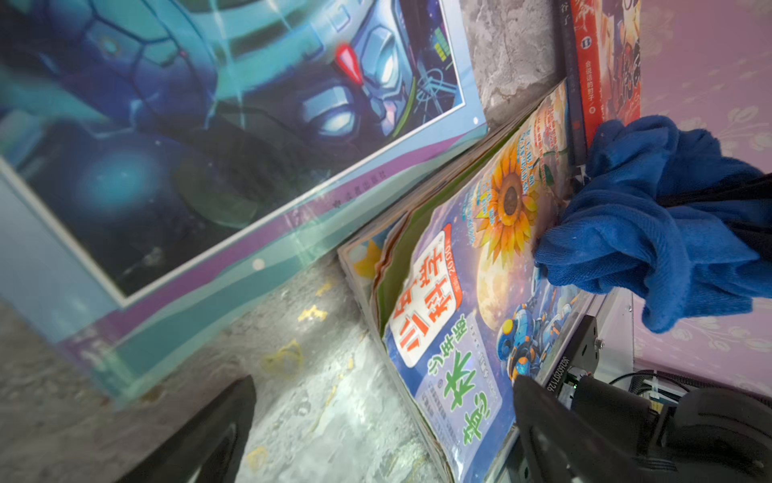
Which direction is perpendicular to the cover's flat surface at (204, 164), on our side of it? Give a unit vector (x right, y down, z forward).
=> x=0.62, y=0.15, z=-0.77
